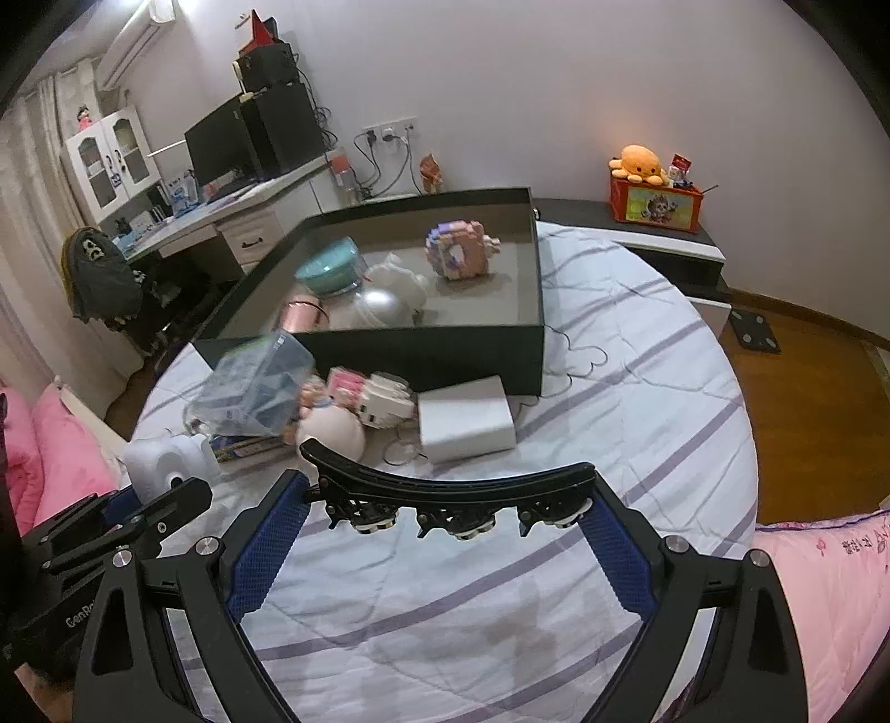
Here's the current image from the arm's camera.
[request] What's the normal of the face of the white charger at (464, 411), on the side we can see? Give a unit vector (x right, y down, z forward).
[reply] x=-0.19, y=-0.70, z=-0.69
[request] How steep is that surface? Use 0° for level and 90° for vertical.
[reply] 1 degree
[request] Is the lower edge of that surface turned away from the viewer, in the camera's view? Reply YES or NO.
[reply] NO
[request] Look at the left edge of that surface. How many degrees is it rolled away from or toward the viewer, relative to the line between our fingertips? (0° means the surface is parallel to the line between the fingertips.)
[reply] 12 degrees away
